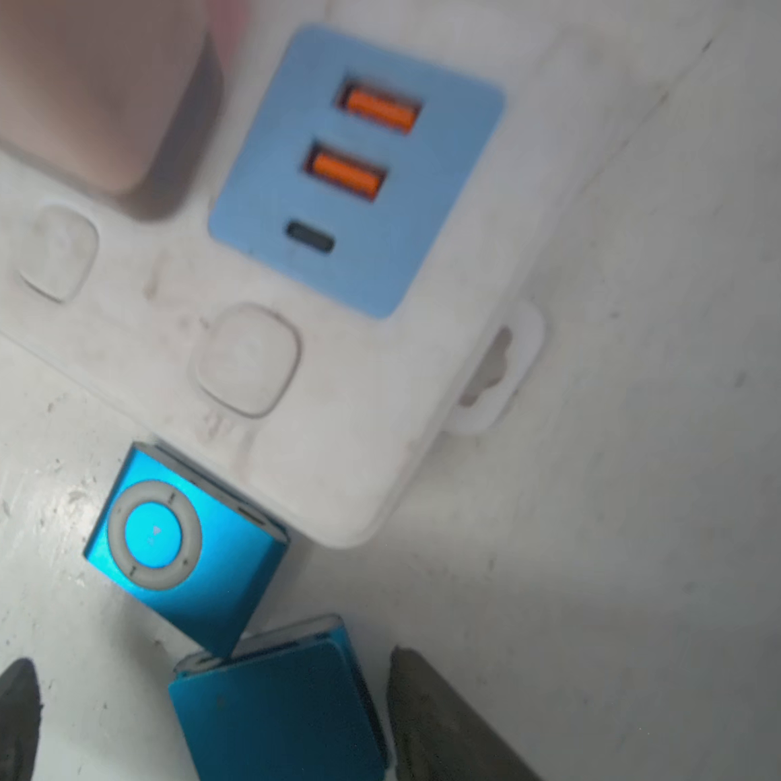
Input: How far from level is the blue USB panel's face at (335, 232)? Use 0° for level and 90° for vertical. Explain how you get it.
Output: Normal (right, down, forward): x=0.18, y=-0.06, z=-0.98
Up: x=0.17, y=-0.07, z=-0.98
Result: 1 degree
